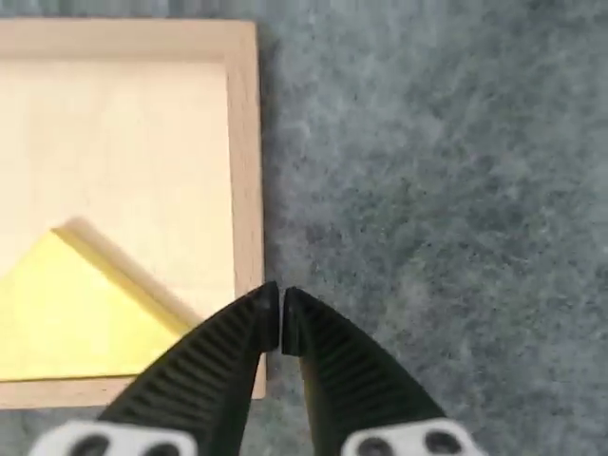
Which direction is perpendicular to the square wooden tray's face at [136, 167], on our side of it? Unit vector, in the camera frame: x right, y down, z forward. x=0.06, y=0.14, z=-0.99
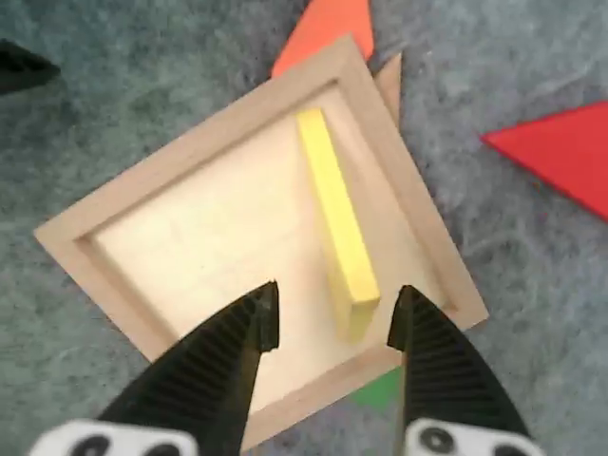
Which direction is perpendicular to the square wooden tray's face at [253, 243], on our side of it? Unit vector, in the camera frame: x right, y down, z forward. x=0.12, y=0.33, z=-0.94
